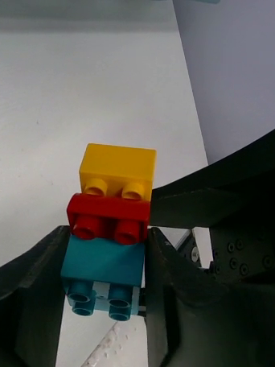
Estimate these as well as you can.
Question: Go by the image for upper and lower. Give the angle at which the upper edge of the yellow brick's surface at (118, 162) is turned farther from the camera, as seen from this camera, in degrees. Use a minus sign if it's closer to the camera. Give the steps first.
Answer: Normal (right, down, forward): (0.05, -0.63, -0.77)
Result: 43

